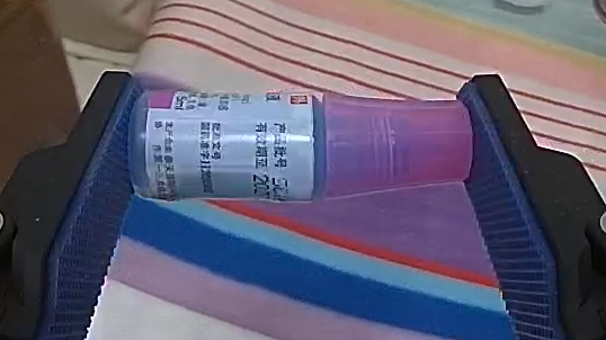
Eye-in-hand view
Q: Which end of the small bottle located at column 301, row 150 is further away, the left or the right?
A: Right.
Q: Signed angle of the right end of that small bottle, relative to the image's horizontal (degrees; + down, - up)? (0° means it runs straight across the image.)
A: -1
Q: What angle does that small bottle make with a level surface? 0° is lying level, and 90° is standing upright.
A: 2 deg.
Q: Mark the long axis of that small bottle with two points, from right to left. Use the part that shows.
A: column 471, row 141 and column 130, row 149
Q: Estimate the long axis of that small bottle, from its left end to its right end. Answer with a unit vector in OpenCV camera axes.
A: x=0.99, y=-0.03, z=0.17
